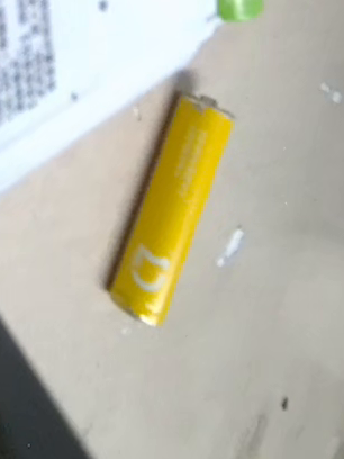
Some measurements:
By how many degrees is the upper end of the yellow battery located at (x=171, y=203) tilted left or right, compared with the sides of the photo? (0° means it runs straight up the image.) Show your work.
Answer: Ends: upper (x=209, y=93); lower (x=131, y=317)
Result: right by 19 degrees
